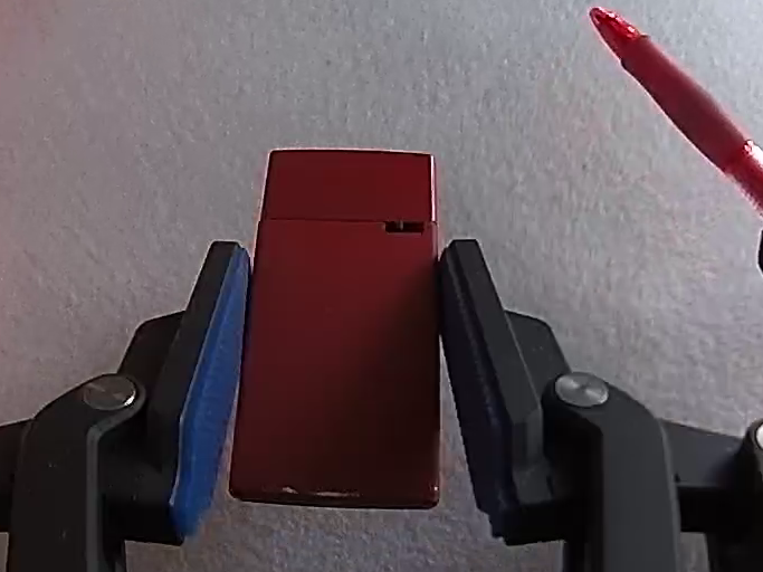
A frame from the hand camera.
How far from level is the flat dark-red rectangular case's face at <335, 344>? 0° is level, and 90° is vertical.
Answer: 6 degrees
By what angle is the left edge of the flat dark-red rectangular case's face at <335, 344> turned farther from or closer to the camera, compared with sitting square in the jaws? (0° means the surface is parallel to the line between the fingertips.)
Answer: farther by 1 degree
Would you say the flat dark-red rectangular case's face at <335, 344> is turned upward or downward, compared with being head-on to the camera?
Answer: up
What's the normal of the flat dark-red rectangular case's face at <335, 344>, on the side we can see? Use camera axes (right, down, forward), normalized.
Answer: (0.04, -0.35, -0.93)
